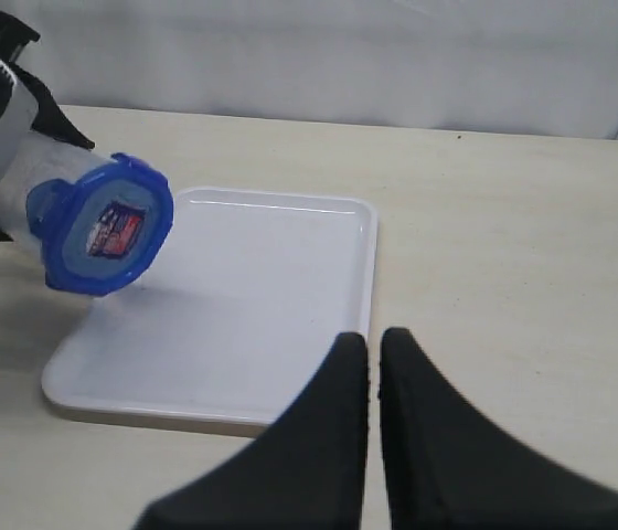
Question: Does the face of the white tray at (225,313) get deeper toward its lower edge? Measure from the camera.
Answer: No

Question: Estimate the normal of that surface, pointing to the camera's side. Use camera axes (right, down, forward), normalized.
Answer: x=0.00, y=-0.79, z=-0.61

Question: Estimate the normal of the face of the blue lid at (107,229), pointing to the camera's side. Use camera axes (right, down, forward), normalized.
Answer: x=0.77, y=0.46, z=-0.44

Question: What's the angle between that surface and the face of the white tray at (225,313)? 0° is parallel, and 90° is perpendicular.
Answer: 85°

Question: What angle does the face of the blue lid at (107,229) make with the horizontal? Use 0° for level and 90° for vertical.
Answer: 85°

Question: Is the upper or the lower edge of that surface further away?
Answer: Lower

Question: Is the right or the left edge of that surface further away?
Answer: Right

